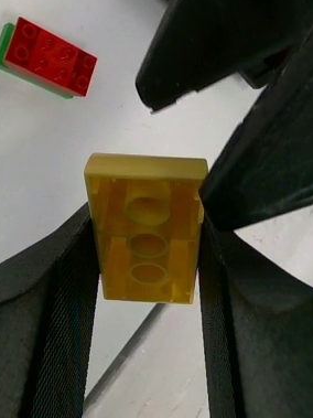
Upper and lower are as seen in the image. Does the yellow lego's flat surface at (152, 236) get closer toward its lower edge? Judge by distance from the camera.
No.
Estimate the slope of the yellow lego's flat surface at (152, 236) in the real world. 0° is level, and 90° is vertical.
52 deg.
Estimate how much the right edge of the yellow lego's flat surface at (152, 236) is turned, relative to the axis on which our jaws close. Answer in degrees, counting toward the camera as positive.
1
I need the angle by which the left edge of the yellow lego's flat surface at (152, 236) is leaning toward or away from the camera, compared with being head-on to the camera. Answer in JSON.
{"direction": "away", "degrees": 4}
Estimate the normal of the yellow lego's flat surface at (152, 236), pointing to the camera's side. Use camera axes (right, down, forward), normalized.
(-0.04, 0.69, -0.73)
